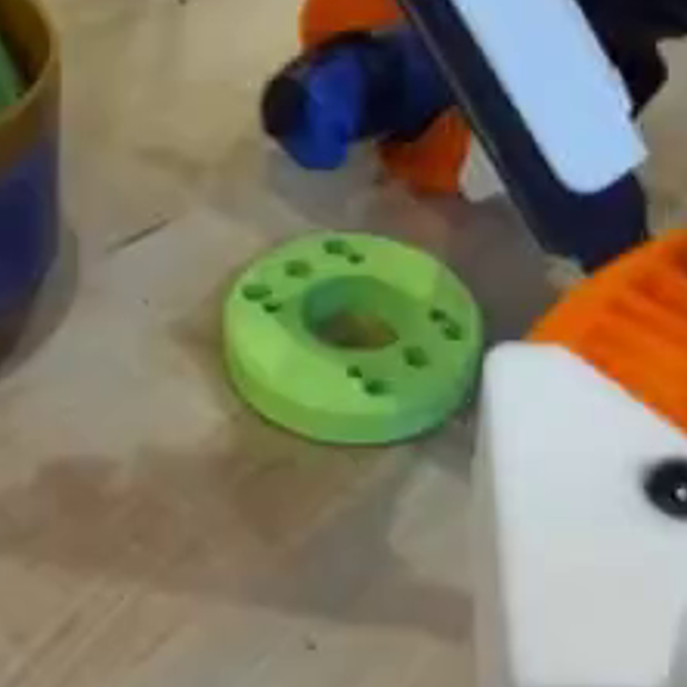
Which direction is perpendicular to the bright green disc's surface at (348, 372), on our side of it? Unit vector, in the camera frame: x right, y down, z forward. (0.08, -0.70, -0.71)
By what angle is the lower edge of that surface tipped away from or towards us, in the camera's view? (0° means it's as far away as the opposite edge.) 43 degrees towards.
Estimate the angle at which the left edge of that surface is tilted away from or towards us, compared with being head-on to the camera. 6 degrees towards.
